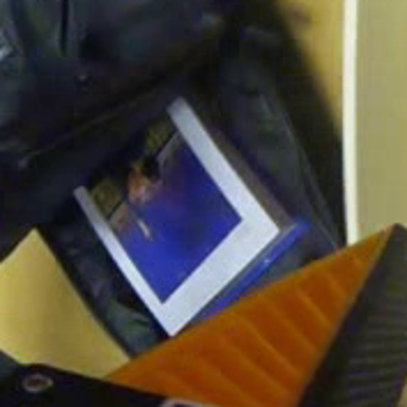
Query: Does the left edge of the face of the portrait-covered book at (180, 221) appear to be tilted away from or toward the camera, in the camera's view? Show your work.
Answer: Normal (right, down, forward): x=-0.69, y=0.17, z=-0.70
Result: away from the camera
